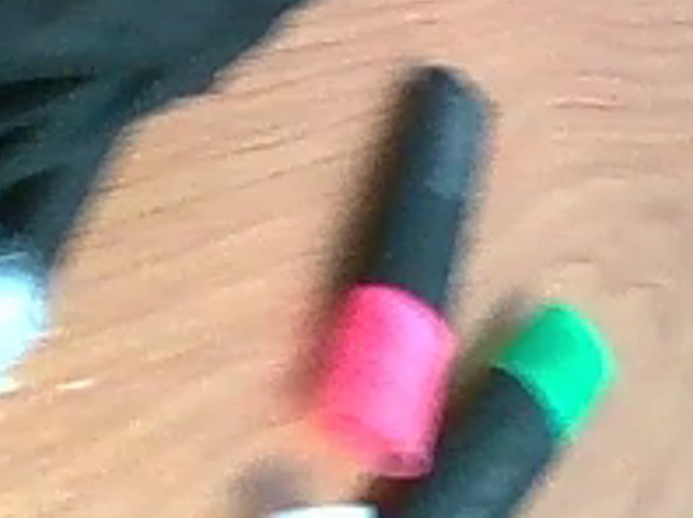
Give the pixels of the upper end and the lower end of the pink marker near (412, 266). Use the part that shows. (460, 72) and (362, 468)
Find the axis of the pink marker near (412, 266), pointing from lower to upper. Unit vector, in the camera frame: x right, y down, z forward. (0.23, -0.78, 0.58)
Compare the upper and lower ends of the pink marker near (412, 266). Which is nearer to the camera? lower
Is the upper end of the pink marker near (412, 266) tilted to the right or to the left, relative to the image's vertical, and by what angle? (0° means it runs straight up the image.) 14 degrees right
